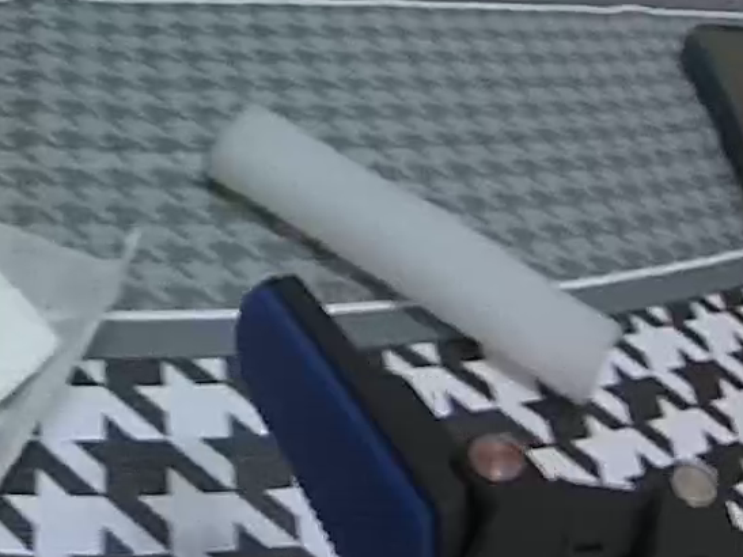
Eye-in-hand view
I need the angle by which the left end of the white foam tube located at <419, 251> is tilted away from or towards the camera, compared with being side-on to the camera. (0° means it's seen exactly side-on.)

2 deg towards

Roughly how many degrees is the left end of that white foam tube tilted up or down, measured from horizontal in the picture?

31 deg up

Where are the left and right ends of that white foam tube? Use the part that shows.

<222, 134> and <607, 368>

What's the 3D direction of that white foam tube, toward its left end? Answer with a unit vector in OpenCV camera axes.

[-0.85, -0.52, -0.01]

